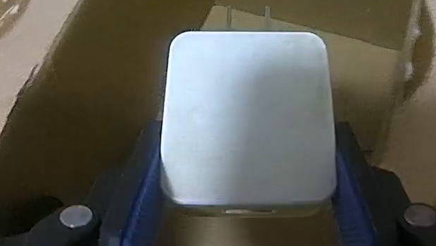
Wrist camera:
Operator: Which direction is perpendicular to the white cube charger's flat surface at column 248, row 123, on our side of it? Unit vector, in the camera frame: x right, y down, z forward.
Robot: x=-0.07, y=-0.23, z=-0.97
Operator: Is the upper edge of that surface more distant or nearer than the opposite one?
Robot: More distant
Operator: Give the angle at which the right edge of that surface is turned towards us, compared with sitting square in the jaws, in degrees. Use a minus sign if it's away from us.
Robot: 1
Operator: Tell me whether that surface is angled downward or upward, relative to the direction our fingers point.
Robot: Up
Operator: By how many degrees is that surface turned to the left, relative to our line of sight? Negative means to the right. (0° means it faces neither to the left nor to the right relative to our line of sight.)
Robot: 0
